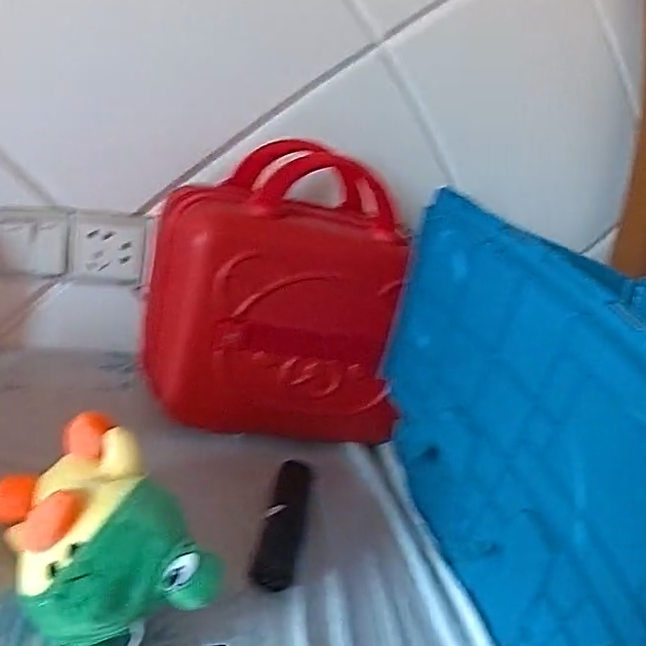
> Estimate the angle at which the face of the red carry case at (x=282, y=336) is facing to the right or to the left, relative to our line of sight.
20° to the right
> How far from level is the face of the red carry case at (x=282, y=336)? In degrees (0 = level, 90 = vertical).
87°
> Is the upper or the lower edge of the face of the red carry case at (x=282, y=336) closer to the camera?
the upper edge
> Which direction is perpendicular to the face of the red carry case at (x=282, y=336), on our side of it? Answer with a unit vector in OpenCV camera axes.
x=0.36, y=0.40, z=-0.84
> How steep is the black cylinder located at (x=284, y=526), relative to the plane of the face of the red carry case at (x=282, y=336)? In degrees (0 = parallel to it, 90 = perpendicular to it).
66°
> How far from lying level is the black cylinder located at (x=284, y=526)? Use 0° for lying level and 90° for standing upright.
1°
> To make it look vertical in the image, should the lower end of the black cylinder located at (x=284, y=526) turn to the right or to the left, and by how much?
turn it 12° to the right
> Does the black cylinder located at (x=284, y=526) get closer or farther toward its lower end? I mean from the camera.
closer
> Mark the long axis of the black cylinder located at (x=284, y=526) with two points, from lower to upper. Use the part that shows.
(x=268, y=592) and (x=297, y=460)
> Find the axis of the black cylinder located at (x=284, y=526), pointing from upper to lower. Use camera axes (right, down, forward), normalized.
x=-0.04, y=0.38, z=-0.93
